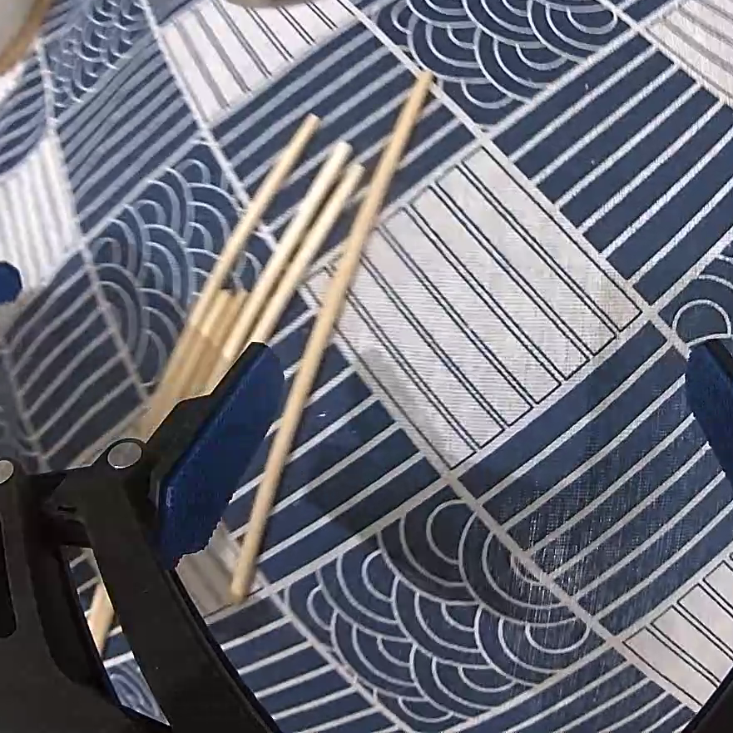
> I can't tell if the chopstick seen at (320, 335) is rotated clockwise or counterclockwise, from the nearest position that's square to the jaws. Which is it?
CW
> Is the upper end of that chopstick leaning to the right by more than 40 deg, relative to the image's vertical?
no
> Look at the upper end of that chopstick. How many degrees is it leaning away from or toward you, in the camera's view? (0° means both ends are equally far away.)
toward by 3 deg
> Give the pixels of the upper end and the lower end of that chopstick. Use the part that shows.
(429, 72) and (234, 601)
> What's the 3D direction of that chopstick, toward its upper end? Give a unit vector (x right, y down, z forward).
(0.34, -0.94, -0.06)
